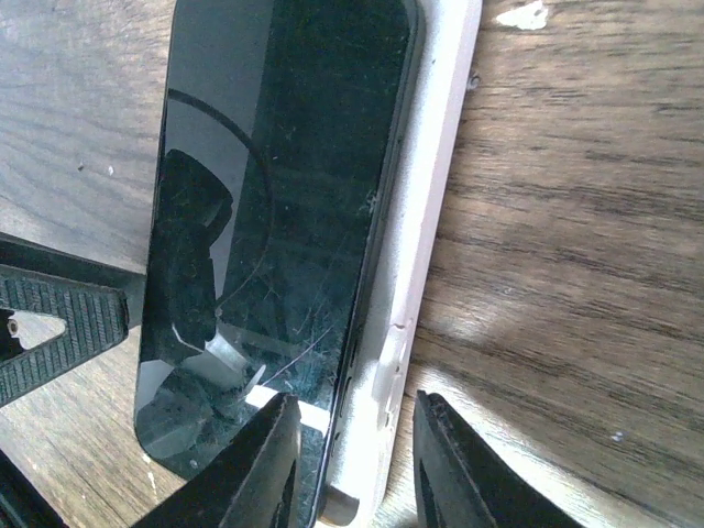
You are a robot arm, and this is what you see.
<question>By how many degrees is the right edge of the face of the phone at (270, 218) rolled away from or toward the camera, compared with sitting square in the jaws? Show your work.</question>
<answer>Normal (right, down, forward): x=-0.44, y=0.11, z=-0.89
Line between the fingertips: x=1.00, y=0.00, z=-0.01
Result: toward by 26 deg</answer>
